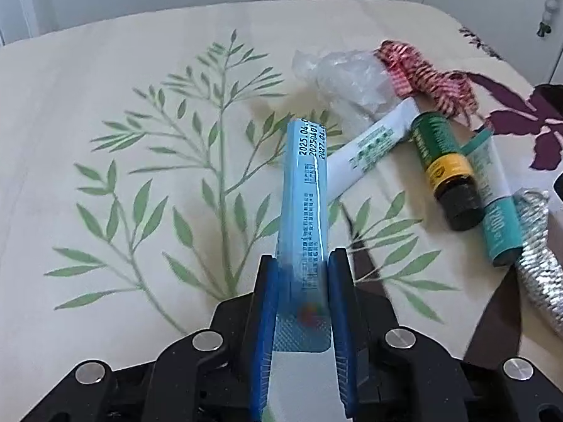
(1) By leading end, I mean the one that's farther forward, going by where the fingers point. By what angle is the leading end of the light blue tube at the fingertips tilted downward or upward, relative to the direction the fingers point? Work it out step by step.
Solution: Ends: upper (305, 119); lower (302, 351)
Axis, lower to upper (right, down, forward): (0.04, -0.87, 0.49)
Fingers: (0.04, -0.36, 0.93)
Result: 40° up.
